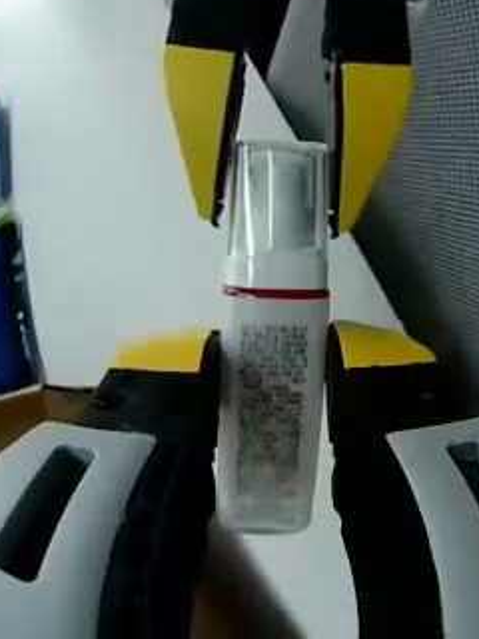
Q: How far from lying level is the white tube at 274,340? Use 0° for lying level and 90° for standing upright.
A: 16°
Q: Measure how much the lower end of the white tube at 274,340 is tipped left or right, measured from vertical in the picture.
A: Left by 3°
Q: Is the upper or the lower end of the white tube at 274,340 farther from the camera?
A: Lower
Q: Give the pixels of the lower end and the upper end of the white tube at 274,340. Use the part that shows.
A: 261,532 and 284,143
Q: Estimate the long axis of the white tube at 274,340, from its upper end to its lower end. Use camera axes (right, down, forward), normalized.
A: x=-0.06, y=0.99, z=0.10
